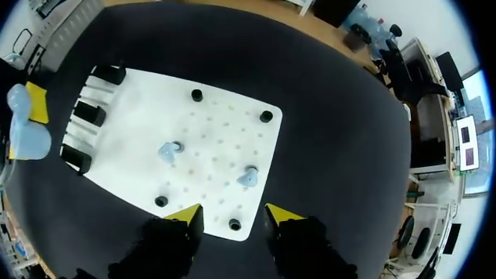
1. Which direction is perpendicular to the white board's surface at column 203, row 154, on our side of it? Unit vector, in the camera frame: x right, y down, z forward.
x=0.18, y=-0.19, z=-0.96
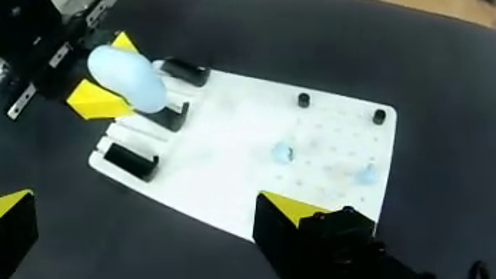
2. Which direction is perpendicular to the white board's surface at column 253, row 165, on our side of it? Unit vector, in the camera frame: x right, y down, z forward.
x=-0.13, y=-0.46, z=-0.88
